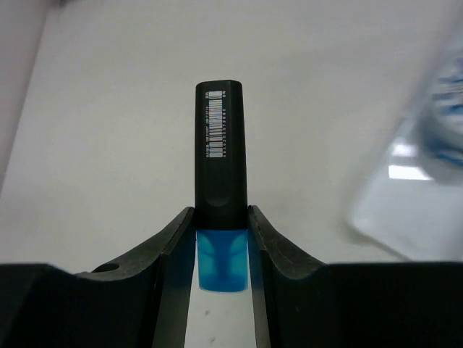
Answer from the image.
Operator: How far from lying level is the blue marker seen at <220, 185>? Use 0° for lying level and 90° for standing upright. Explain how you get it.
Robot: Ends: lower <223, 291>; upper <218, 80>
Axis, upper to lower (right, down, forward): x=0.02, y=0.99, z=-0.11
Up: x=-0.48, y=-0.19, z=-0.86
Result: 6 degrees
